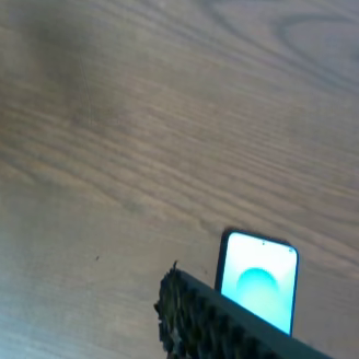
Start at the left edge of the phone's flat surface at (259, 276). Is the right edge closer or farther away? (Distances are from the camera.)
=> Farther away.
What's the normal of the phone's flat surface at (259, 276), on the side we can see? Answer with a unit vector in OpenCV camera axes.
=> x=0.49, y=-0.13, z=-0.86
